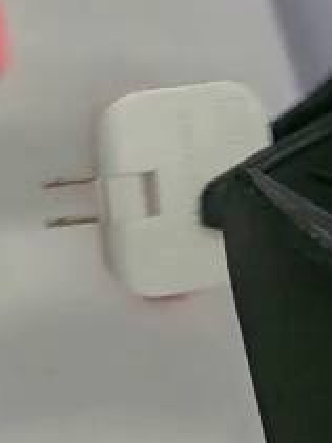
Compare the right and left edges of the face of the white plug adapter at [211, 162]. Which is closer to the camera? Left
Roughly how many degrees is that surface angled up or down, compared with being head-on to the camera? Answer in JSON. {"direction": "down", "degrees": 6}
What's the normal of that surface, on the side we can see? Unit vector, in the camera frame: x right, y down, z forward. (0.32, 0.17, -0.93)
